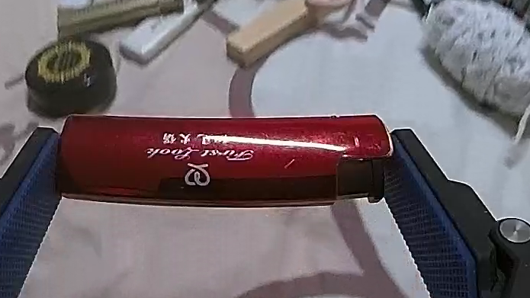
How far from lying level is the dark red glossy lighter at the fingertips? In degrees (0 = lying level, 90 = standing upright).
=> 1 degree
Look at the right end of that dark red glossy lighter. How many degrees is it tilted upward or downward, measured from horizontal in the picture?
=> 0 degrees
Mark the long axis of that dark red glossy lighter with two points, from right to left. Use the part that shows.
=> (x=392, y=157) and (x=57, y=156)
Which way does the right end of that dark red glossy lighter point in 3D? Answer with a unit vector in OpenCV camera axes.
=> (1.00, -0.01, 0.06)
